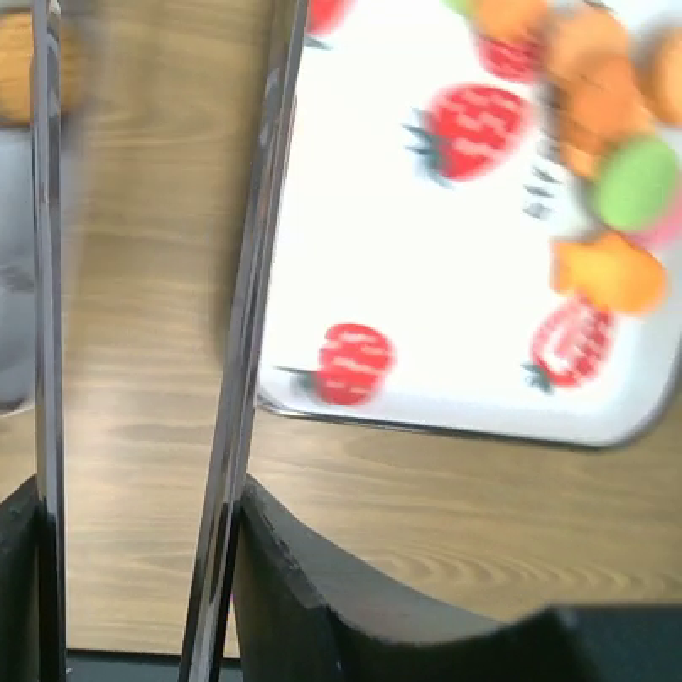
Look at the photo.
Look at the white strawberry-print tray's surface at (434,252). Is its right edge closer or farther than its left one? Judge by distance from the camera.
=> Farther.
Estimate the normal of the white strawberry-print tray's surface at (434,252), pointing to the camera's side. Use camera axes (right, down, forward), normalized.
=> [0.38, 0.14, -0.91]
